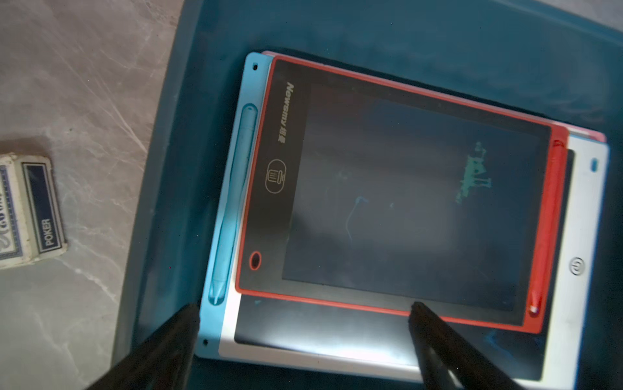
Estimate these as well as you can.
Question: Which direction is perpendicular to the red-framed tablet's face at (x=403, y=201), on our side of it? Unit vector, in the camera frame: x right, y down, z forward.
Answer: x=0.13, y=0.01, z=-0.99

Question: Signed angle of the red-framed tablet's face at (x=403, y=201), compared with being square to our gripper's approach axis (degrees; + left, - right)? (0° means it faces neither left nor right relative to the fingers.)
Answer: -7

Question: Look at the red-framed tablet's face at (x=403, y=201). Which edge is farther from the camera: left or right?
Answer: right

